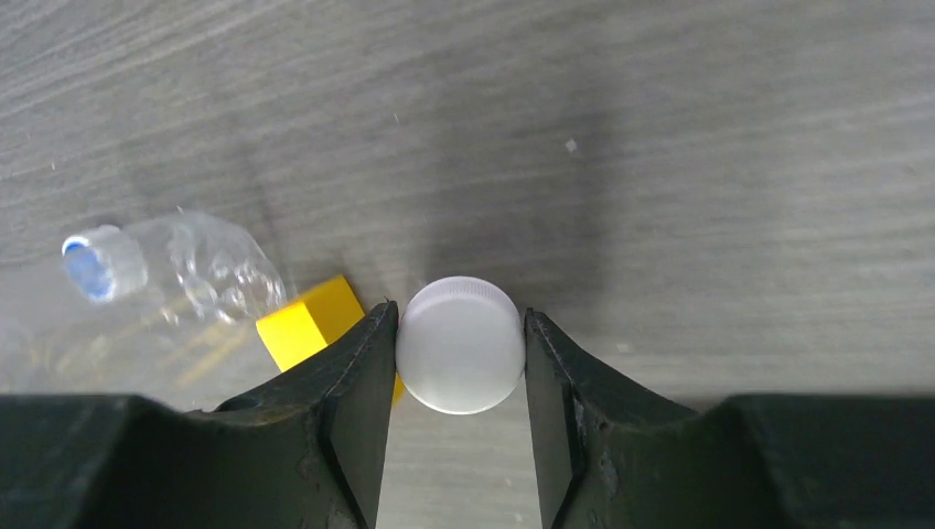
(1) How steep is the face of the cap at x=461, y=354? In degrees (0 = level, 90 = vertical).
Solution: 20 degrees
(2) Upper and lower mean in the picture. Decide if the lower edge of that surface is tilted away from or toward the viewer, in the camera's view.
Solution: away from the viewer
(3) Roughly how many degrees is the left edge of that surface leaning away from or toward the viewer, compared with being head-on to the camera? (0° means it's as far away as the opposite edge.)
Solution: 4 degrees away from the viewer
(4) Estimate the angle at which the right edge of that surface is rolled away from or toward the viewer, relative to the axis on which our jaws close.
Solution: 2 degrees toward the viewer
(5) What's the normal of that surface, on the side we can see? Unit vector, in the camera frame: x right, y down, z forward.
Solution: [-0.05, 0.16, -0.99]
